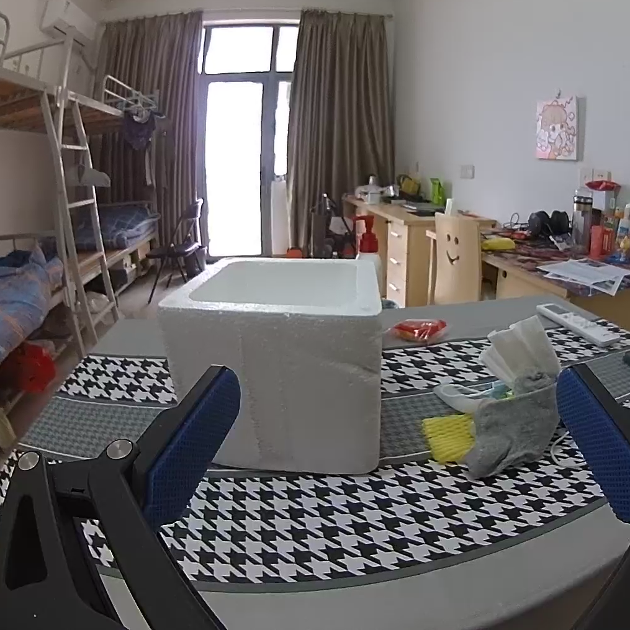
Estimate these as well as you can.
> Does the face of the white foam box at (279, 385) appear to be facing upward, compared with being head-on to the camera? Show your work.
Normal (right, down, forward): x=-0.10, y=0.36, z=-0.93
Result: No.
